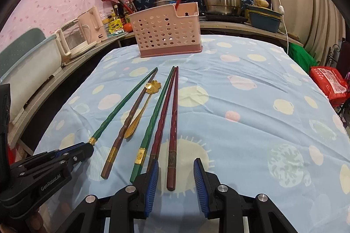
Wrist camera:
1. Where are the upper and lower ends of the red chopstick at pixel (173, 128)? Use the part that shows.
(177, 66) and (170, 190)
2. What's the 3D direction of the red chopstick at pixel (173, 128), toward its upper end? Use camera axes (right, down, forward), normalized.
(0.04, -0.71, 0.70)
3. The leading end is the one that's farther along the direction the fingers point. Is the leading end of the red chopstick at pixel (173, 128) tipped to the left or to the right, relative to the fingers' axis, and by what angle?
2 deg to the right
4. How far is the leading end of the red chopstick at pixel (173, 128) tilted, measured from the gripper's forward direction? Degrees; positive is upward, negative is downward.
36
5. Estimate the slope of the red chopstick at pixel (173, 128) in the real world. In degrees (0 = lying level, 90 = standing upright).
0 deg
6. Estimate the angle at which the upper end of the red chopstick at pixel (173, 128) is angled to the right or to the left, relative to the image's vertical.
3 deg to the right
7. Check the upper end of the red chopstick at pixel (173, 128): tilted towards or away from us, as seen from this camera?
Away from us
